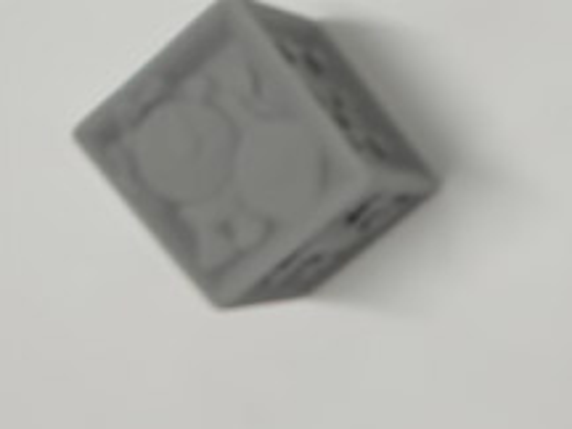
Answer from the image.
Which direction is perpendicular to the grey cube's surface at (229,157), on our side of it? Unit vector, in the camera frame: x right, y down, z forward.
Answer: (-0.40, 0.00, -0.92)
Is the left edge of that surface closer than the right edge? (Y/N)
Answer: N
